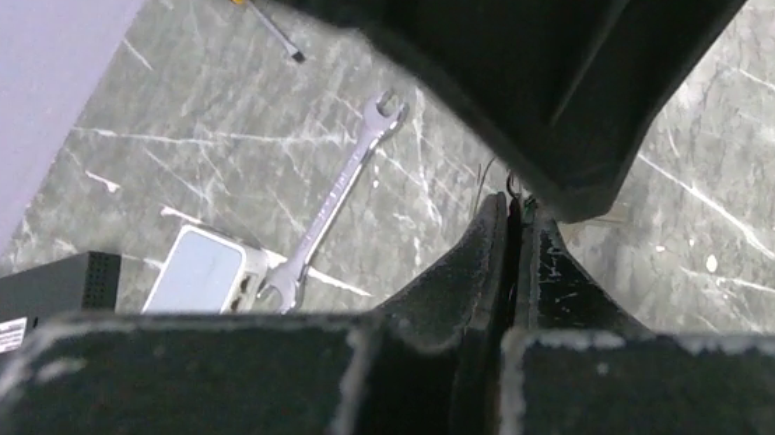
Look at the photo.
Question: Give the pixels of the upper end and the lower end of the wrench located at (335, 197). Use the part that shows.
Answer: (394, 94) and (271, 309)

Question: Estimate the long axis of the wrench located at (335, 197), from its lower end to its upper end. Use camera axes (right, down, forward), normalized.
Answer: (0.47, -0.88, -0.07)

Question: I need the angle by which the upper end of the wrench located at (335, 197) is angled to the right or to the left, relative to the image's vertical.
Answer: To the right by 30°

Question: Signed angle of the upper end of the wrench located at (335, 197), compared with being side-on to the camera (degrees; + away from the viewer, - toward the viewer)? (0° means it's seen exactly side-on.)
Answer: -4

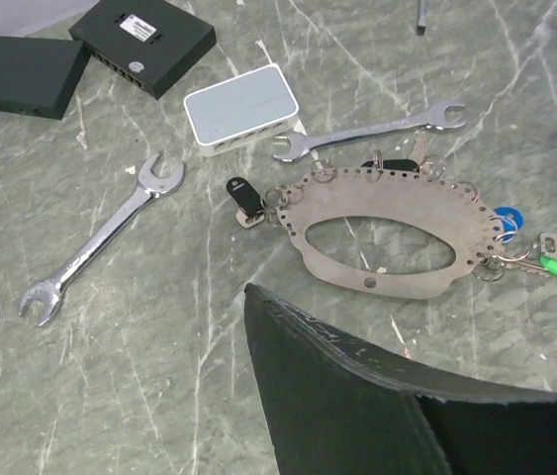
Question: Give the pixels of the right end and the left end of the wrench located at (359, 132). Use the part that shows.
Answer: (464, 110) and (271, 151)

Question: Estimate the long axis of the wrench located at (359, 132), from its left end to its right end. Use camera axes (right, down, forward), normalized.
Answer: (0.98, -0.18, 0.10)

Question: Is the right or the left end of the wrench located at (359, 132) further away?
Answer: The right end

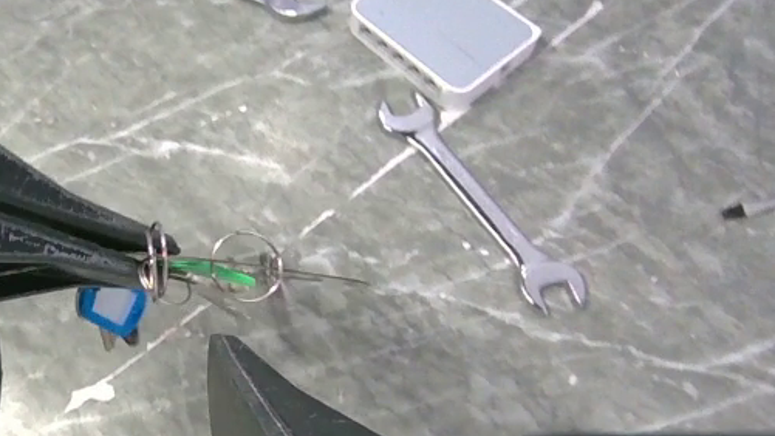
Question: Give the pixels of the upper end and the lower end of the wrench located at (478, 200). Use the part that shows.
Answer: (391, 95) and (572, 313)

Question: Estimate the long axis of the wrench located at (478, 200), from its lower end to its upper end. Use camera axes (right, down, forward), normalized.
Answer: (-0.55, -0.78, 0.31)

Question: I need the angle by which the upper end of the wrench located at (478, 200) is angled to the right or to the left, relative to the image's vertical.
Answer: To the left by 40°

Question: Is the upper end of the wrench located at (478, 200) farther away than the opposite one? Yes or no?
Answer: Yes

